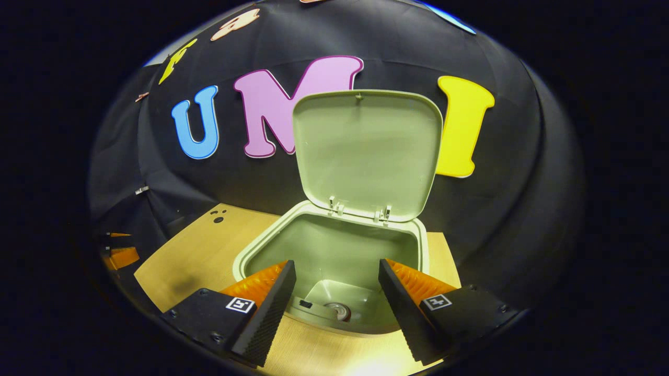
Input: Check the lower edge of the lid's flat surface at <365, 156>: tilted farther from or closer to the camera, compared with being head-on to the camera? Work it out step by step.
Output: Normal (right, down, forward): (-0.38, 0.45, -0.81)
Result: farther
